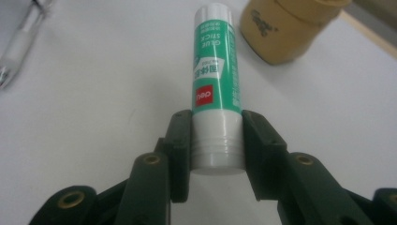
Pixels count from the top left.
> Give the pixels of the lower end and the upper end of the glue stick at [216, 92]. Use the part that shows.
[219, 174] and [212, 3]
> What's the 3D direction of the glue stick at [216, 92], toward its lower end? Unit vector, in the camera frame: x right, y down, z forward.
[0.00, 0.91, -0.41]
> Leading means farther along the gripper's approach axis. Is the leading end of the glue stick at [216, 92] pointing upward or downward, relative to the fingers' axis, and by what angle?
48 degrees upward
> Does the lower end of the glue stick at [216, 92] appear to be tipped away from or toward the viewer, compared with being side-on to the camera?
toward the viewer
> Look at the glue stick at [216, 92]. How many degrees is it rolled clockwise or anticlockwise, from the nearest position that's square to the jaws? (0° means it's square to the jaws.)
0 degrees
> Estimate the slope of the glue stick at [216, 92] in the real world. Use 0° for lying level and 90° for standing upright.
6 degrees
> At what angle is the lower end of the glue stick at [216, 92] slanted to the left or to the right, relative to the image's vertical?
2 degrees to the right
